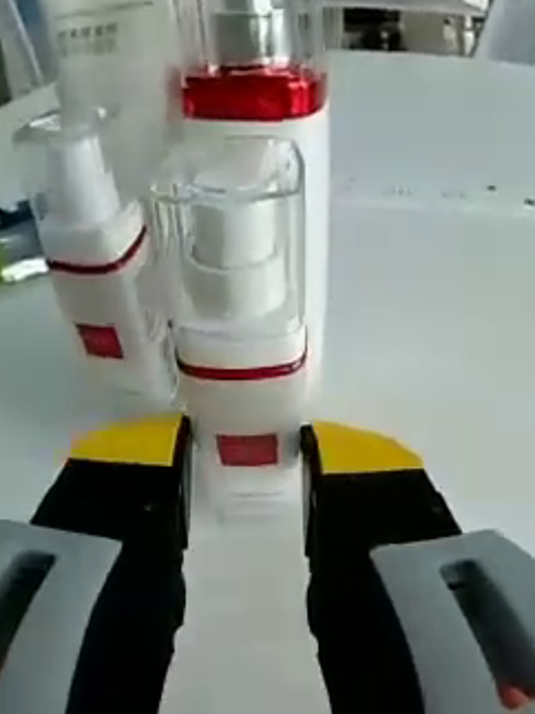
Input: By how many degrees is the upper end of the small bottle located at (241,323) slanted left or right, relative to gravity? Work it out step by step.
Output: Ends: upper (234,137); lower (248,509)
Axis, lower to upper (right, down, forward): [0.00, -0.79, -0.61]
Up: [-0.04, -0.68, -0.73]
Result: Right by 3°
